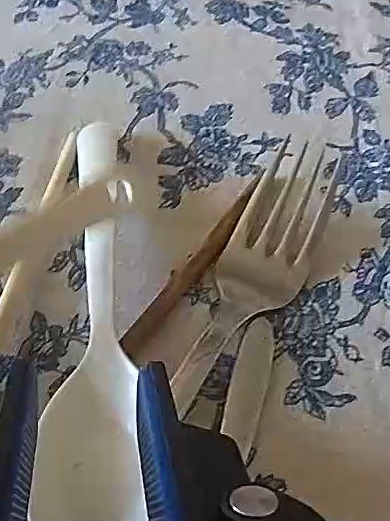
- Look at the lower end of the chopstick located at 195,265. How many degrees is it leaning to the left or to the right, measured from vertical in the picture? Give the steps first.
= Ends: lower 123,354; upper 264,174
Result: left by 38°
